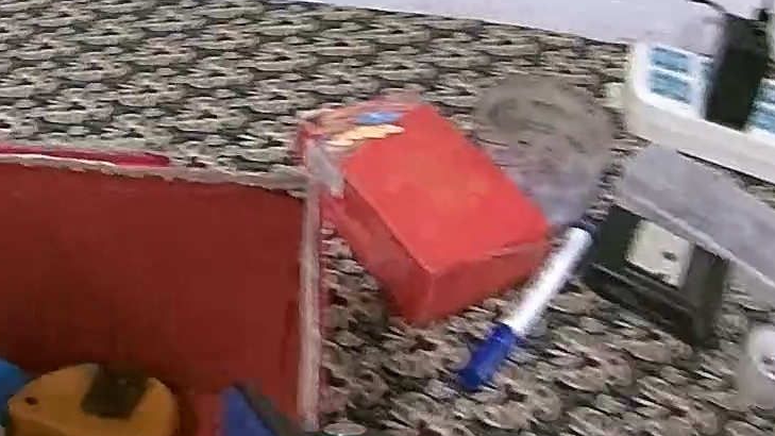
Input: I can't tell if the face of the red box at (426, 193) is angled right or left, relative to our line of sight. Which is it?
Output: right
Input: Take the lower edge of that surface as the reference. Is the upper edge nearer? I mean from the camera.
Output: no
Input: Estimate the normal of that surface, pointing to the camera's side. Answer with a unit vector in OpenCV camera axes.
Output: x=0.15, y=-0.73, z=-0.67
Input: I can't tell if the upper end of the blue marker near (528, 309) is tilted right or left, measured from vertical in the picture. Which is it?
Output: right
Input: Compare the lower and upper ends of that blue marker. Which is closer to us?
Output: lower
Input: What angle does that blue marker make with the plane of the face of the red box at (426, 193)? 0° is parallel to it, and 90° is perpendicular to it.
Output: 1 degree
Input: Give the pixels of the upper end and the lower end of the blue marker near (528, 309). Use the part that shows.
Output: (588, 229) and (463, 387)
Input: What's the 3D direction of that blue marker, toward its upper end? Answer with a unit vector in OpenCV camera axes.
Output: x=0.58, y=-0.50, z=0.65
